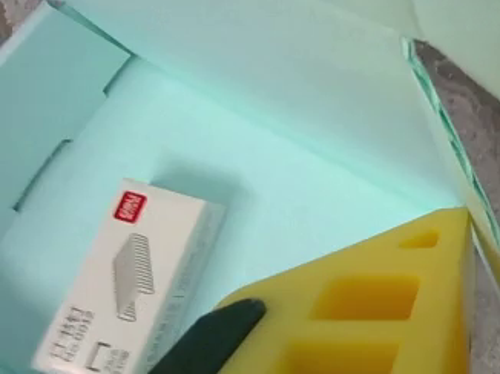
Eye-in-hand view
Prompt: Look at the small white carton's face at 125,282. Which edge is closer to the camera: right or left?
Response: right

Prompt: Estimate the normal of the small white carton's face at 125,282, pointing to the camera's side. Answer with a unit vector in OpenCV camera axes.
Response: [-0.35, -0.15, -0.93]

